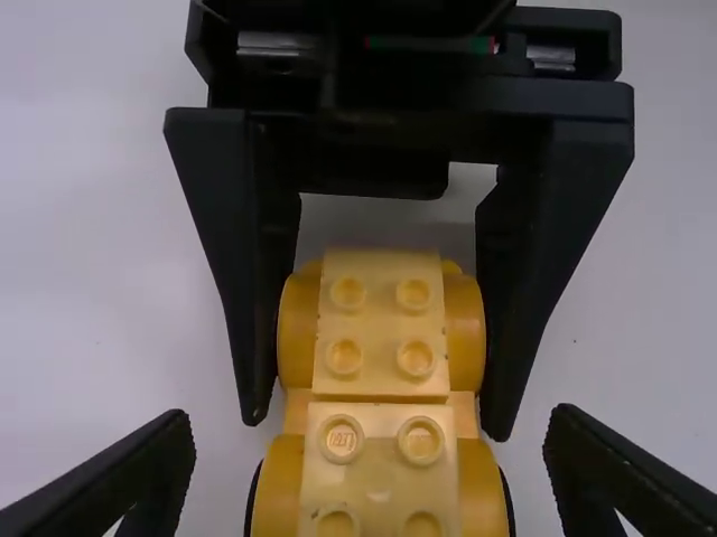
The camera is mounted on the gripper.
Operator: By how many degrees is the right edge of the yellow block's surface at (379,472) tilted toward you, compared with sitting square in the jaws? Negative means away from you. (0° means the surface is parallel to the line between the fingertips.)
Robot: 0
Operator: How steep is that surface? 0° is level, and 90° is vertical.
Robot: 1 degree.
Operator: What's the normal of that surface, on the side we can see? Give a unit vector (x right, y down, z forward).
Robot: [-0.02, -0.49, -0.87]
